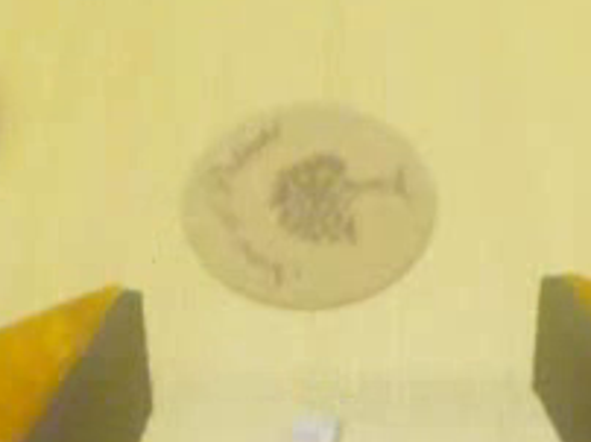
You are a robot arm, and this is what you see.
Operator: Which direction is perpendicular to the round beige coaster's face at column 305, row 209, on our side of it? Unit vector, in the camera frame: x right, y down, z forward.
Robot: x=-0.02, y=-0.39, z=-0.92
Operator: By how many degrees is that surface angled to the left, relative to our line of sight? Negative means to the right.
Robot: 1
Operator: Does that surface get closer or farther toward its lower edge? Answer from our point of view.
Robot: closer
